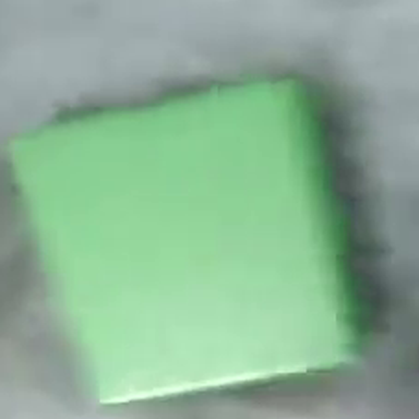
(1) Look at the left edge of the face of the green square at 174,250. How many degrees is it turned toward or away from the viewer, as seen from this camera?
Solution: 21 degrees away from the viewer.
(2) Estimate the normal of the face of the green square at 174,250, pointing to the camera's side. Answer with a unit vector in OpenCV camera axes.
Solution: (-0.31, 0.08, -0.95)
